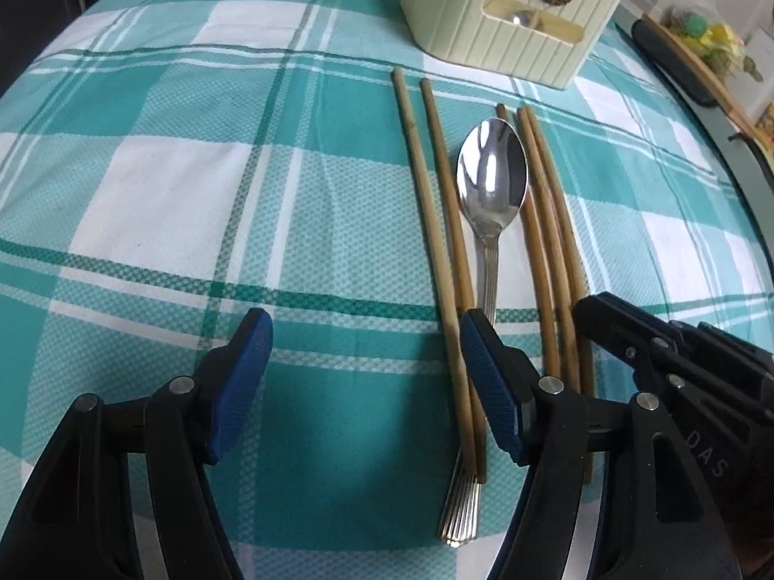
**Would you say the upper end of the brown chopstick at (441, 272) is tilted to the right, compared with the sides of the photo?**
No.

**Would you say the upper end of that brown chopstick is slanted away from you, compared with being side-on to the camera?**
Yes.

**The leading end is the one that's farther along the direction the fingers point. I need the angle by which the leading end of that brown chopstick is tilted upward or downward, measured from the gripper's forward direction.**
Up by 43°.

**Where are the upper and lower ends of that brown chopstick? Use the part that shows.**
(394, 67) and (470, 477)

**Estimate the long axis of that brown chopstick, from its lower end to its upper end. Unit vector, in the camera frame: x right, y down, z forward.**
(-0.11, -0.93, 0.35)

